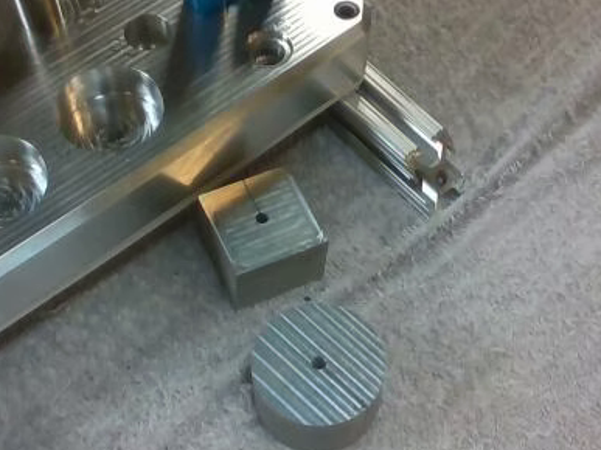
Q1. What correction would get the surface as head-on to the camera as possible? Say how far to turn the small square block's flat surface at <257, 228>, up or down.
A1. Turn it 32 deg down.

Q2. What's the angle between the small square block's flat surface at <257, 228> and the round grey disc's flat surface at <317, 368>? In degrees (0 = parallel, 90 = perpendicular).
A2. 1 deg.

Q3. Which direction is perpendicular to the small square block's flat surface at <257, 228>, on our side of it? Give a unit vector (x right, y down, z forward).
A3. [0.02, -0.53, -0.85]

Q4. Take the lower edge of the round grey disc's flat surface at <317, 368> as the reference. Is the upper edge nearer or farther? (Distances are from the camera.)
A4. Farther.

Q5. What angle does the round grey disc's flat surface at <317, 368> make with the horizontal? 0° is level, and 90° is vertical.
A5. 1 deg.

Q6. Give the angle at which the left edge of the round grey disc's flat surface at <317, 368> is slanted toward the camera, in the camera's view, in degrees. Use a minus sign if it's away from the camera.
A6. 2

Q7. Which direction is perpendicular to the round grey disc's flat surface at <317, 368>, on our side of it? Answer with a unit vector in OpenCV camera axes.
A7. [0.02, -0.52, -0.86]

